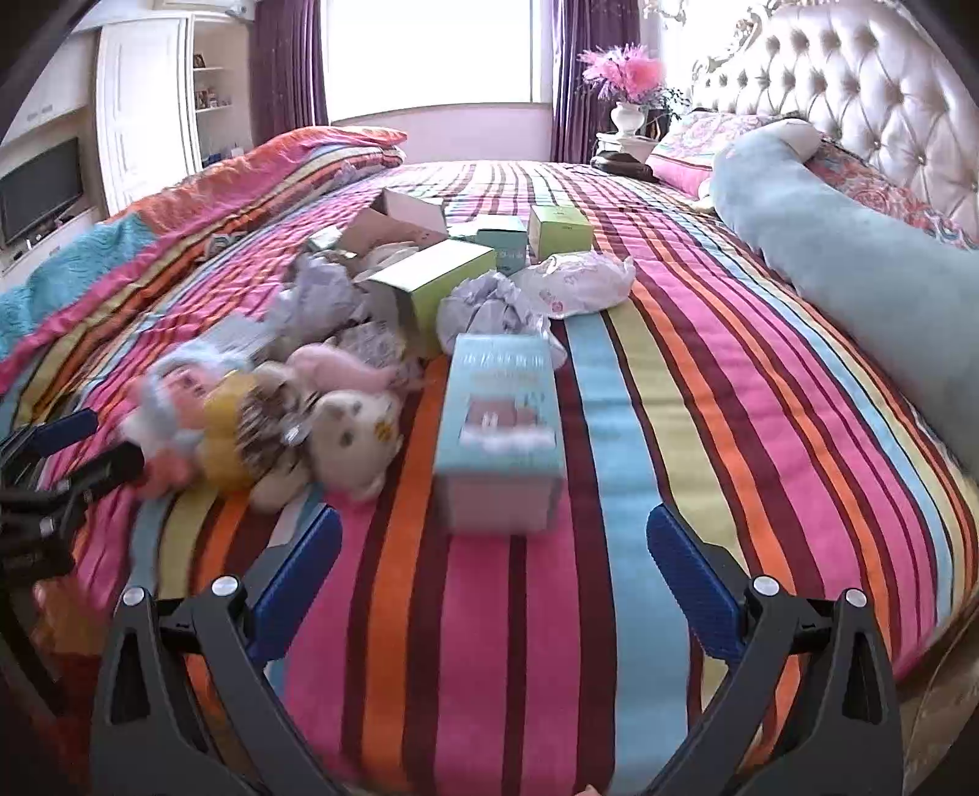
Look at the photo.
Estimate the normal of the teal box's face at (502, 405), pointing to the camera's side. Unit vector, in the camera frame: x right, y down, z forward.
(-0.01, -0.74, -0.67)
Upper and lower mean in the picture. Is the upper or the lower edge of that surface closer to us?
lower
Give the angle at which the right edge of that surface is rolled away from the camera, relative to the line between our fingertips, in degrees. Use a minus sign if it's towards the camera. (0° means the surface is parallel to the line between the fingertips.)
0
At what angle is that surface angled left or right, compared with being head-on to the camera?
right by 1°
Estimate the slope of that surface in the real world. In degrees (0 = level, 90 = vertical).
1°
